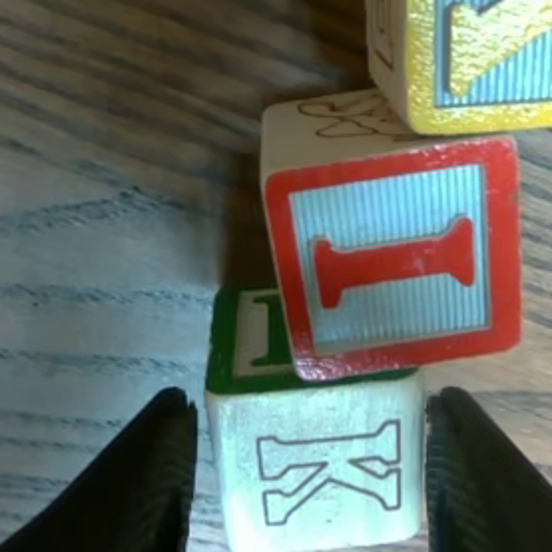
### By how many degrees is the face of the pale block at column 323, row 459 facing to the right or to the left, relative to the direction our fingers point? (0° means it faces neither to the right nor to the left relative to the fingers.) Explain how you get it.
Normal (right, down, forward): [0.04, 0.35, -0.94]
Fingers: [0.04, -0.55, 0.84]
Result: right by 4°

